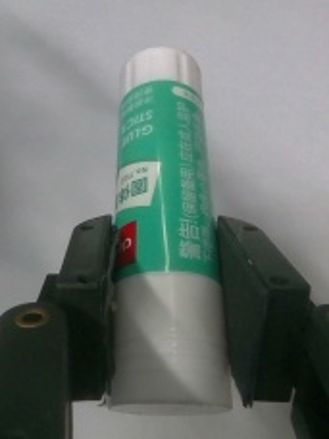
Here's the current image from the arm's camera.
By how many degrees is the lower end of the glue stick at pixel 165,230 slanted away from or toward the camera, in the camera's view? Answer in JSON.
{"direction": "toward", "degrees": 31}
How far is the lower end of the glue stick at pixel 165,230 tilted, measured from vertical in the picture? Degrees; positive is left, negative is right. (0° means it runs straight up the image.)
-2
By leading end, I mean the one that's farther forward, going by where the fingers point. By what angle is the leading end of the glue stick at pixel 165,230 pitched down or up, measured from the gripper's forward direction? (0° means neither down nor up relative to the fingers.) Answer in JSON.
{"direction": "up", "degrees": 46}
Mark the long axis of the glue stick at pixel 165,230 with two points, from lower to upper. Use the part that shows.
171,413 and 158,48
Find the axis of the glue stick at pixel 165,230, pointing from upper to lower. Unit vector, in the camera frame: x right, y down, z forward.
(0.03, 0.89, -0.46)
